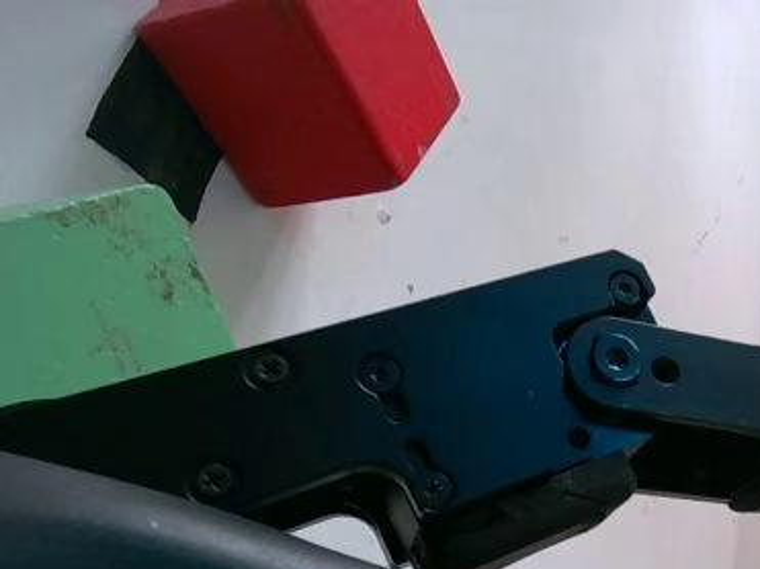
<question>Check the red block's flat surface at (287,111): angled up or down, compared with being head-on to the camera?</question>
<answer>down</answer>
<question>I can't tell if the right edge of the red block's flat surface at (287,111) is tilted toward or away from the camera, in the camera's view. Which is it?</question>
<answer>toward</answer>
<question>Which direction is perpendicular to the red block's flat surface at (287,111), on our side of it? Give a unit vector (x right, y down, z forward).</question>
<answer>(-0.40, 0.63, -0.66)</answer>
